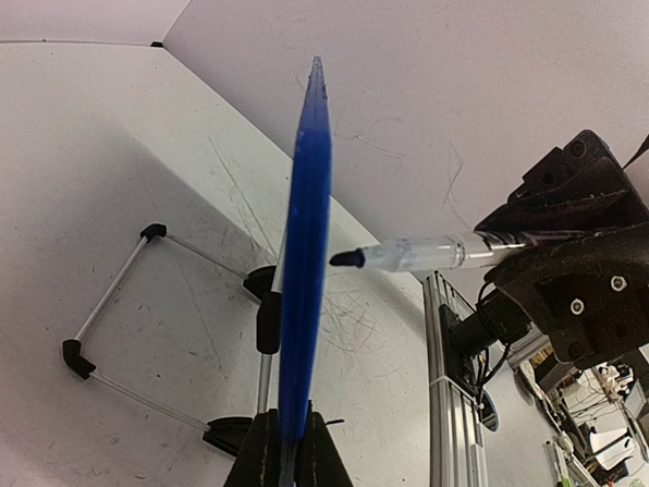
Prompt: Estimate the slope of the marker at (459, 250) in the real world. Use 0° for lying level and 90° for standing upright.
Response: 33°

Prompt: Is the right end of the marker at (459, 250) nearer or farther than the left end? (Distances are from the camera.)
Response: farther

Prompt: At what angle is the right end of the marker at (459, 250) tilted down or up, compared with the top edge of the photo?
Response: 7° up

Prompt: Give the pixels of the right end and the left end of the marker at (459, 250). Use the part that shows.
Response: (588, 232) and (330, 266)

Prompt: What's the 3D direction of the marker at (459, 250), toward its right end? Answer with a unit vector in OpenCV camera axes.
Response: x=0.94, y=-0.08, z=0.32

